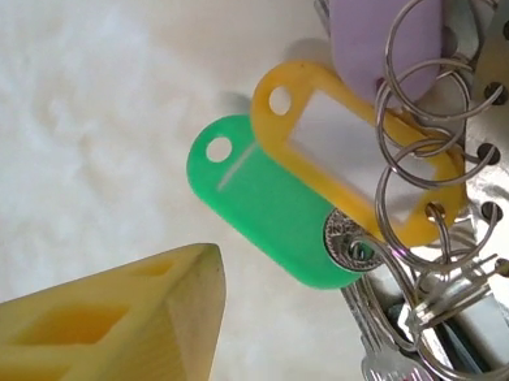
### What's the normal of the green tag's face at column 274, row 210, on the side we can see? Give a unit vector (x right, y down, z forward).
(-0.41, 0.16, -0.90)

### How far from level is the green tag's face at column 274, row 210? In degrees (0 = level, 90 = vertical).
24 degrees

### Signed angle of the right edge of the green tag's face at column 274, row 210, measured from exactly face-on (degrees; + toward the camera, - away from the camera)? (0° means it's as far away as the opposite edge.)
23

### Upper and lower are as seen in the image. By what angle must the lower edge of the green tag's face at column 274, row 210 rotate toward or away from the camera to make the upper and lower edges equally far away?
turn it 12 degrees toward the camera

